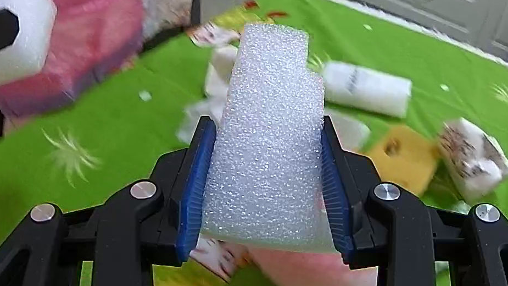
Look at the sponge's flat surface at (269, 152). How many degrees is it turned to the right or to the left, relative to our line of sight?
6 degrees right
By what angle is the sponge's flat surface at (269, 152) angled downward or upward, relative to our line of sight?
18 degrees up
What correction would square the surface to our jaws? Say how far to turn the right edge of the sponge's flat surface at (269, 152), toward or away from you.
Turn it 5 degrees toward me
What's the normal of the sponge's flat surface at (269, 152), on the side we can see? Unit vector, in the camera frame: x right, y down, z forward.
x=0.06, y=-0.33, z=-0.94
